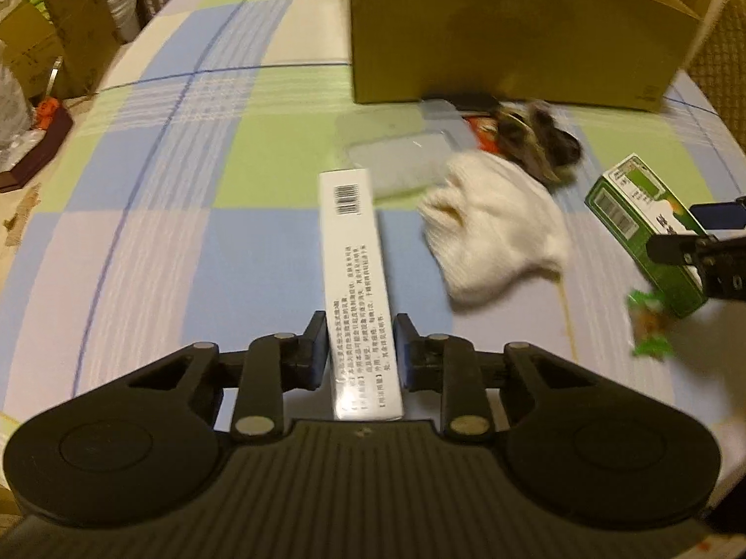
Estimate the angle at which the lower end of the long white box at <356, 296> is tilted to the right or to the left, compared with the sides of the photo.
To the right by 7 degrees
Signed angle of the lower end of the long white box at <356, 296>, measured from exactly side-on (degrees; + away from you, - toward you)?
-29
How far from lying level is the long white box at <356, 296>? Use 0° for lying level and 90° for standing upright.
4 degrees
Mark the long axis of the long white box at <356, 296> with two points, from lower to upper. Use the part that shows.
<371, 422> and <342, 169>
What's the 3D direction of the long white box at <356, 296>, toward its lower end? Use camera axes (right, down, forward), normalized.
(0.13, 0.88, -0.47)
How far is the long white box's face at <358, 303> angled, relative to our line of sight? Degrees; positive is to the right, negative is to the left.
-5
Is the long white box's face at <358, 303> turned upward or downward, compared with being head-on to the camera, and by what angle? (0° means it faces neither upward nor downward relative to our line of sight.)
Upward by 24 degrees
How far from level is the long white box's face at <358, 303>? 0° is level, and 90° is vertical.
5 degrees
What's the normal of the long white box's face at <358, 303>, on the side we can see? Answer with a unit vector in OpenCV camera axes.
(-0.05, -0.46, -0.89)
